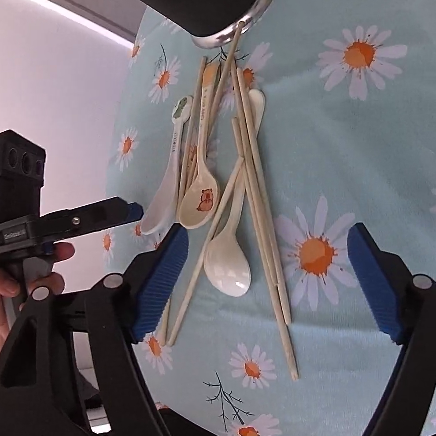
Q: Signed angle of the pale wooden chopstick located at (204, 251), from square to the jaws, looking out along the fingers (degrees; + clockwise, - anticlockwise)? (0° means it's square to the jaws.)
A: 23
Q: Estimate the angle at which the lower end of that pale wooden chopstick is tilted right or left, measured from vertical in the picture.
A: left by 21 degrees
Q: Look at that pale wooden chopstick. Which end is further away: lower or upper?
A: lower
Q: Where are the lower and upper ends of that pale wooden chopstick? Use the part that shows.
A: (169, 346) and (242, 156)
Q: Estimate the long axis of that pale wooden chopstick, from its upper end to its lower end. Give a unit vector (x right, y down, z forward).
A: [-0.35, 0.87, 0.35]
